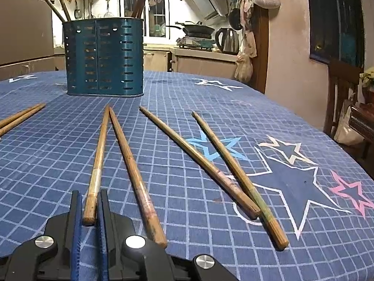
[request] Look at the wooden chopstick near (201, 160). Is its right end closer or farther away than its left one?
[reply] closer
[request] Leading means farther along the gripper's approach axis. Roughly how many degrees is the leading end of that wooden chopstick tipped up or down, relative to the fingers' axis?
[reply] up by 8°
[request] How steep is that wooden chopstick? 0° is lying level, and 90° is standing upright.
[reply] 0°
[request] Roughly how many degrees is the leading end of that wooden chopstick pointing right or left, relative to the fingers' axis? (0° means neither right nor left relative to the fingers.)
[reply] left by 6°
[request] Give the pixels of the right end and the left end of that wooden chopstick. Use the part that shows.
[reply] (257, 216) and (140, 107)
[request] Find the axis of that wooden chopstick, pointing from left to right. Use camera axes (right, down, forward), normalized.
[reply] x=0.48, y=0.39, z=-0.78
